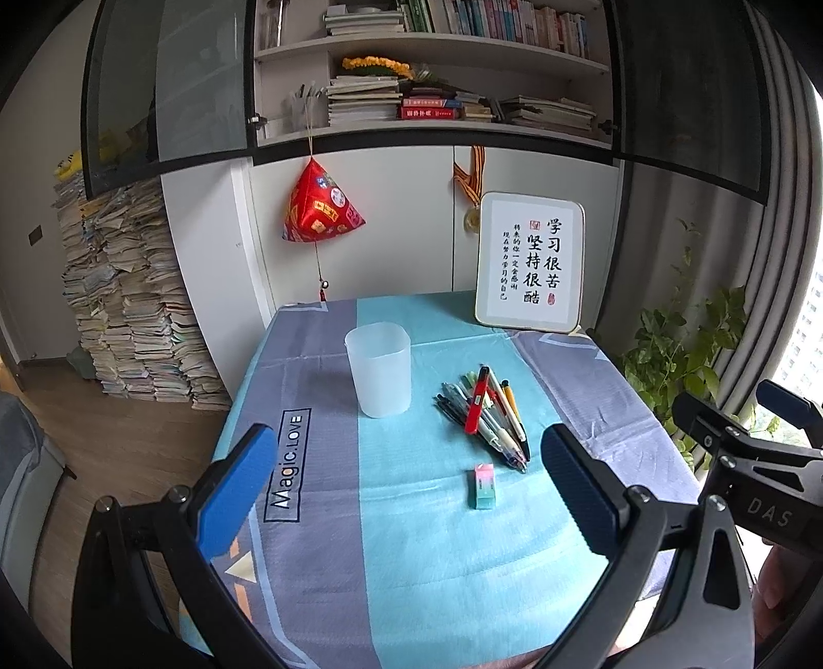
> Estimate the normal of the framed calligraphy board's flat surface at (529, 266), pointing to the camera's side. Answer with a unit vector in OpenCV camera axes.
x=-0.21, y=0.13, z=-0.97
